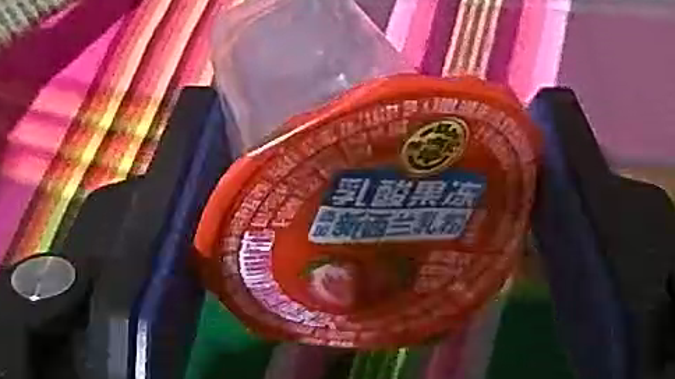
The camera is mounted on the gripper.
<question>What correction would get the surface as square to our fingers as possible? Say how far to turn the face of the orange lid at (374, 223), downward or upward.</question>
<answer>turn it up by 8 degrees</answer>
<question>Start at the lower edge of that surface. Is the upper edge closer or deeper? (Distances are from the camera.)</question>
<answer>closer</answer>
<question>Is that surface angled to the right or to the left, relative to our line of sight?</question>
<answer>right</answer>
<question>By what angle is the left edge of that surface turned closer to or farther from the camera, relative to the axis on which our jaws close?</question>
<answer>closer by 16 degrees</answer>
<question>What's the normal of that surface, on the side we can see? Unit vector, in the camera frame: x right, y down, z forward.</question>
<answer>[0.25, 0.64, -0.72]</answer>
